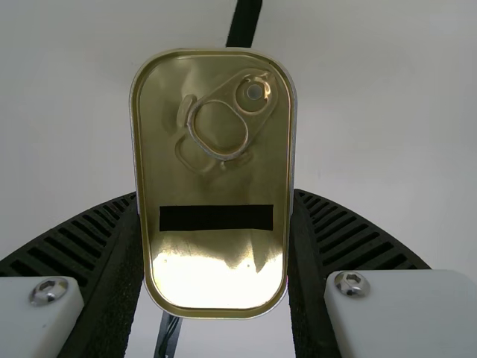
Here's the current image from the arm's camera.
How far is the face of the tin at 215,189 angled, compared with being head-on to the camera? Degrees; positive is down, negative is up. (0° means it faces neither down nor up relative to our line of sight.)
13

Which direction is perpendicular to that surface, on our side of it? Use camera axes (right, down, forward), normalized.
[0.00, 0.19, -0.98]

